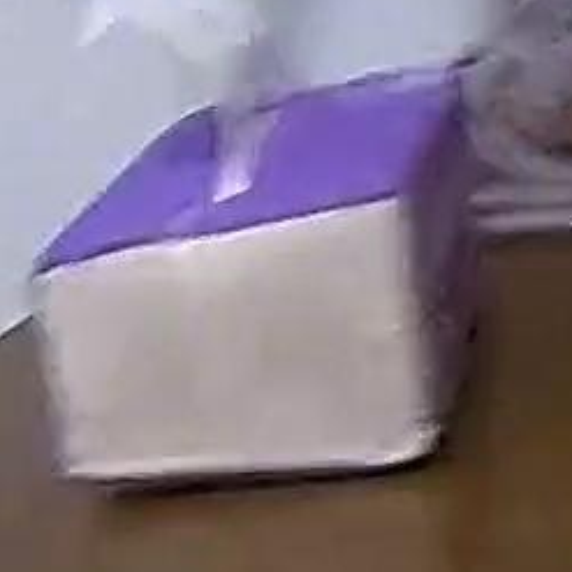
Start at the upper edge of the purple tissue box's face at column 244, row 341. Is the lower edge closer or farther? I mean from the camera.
farther
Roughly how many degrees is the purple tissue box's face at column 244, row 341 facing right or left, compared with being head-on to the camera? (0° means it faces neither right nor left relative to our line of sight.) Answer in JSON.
{"direction": "left", "degrees": 14}
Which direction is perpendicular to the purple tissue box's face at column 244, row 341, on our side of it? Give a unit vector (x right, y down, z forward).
[-0.21, 0.34, -0.92]
